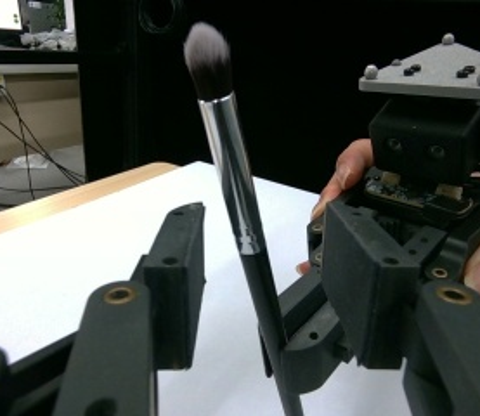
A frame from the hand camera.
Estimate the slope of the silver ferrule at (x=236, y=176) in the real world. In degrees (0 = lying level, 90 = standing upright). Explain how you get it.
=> Ends: upper (x=218, y=96); lower (x=253, y=253)
Axis, lower to upper (right, down, forward): (-0.19, -0.85, -0.50)
Up: (0.10, -0.90, -0.42)
Result: 72 degrees.
